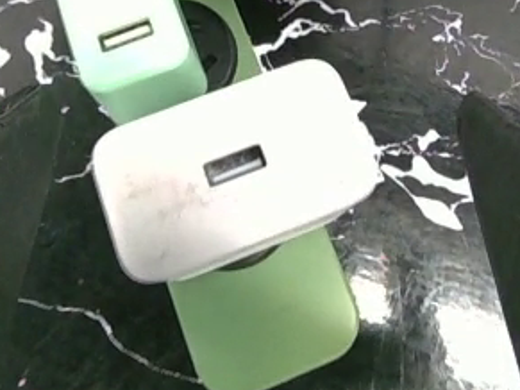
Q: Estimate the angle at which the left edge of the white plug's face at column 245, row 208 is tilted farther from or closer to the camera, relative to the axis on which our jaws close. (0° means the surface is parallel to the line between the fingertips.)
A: 2 deg farther from the camera.
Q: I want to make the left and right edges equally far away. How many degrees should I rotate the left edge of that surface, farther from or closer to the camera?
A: Turn it 3 deg closer to the camera.
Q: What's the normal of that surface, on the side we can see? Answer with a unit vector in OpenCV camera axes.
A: x=-0.03, y=-0.02, z=-1.00
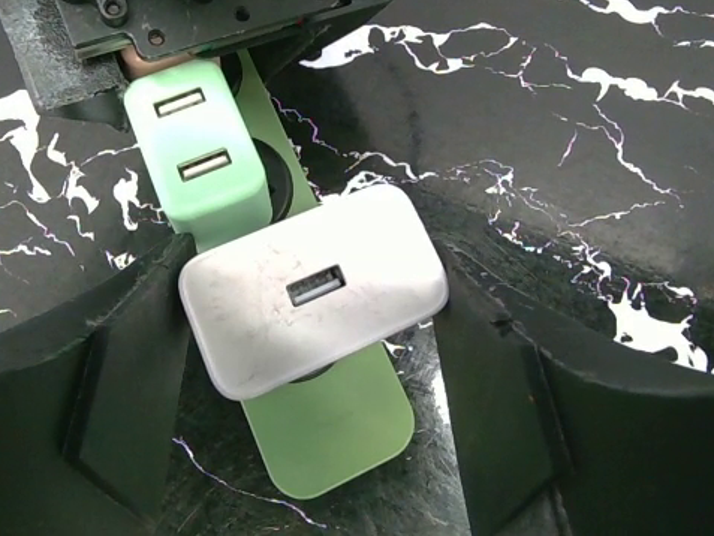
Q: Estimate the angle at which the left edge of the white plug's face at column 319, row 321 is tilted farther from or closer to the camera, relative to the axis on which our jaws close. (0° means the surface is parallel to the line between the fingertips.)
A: 4 deg closer to the camera.
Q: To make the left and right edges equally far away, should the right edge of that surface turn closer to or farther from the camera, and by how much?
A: Turn it 4 deg closer to the camera.
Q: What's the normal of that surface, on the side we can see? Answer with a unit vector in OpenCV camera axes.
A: x=0.13, y=-0.18, z=-0.98
